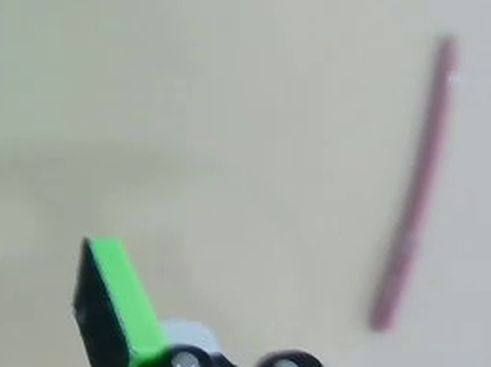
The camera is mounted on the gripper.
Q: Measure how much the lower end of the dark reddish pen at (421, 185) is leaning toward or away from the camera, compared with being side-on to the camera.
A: Toward by 7 degrees
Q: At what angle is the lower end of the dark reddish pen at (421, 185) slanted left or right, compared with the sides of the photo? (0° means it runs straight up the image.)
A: Left by 14 degrees
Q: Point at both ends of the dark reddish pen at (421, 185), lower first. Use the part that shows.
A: (377, 330) and (450, 36)
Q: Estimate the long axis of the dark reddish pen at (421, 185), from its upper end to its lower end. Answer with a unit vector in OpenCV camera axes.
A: (-0.28, 0.96, -0.06)
